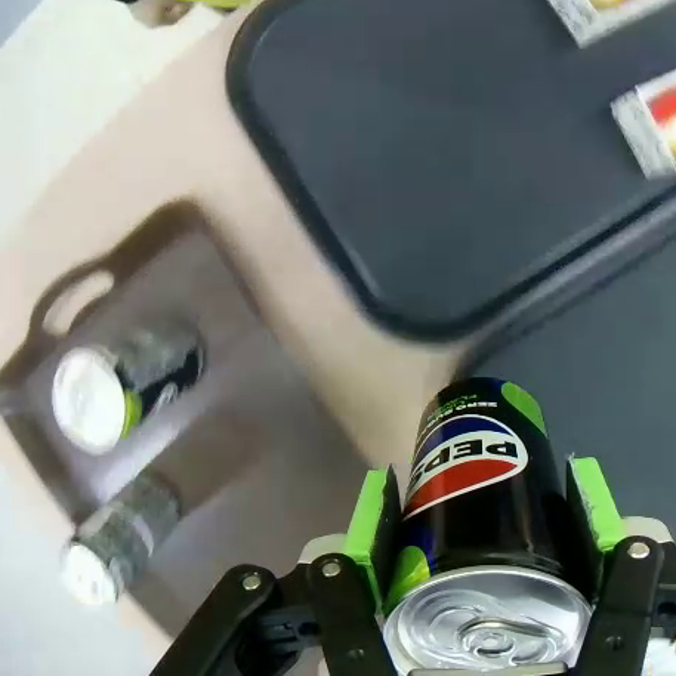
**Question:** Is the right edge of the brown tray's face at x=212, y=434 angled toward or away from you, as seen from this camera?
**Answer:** toward me

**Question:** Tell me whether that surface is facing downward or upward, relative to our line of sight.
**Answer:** downward

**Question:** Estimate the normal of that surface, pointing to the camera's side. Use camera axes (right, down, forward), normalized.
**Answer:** [-0.19, 0.23, -0.95]

